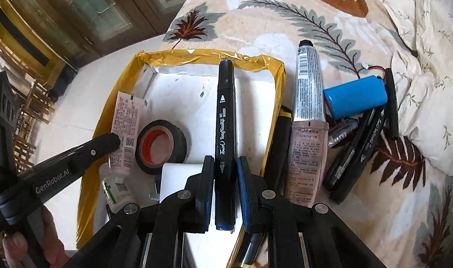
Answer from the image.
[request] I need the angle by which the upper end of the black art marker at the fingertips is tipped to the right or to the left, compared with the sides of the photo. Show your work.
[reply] Ends: upper (226, 59); lower (225, 231)
Result: 0°
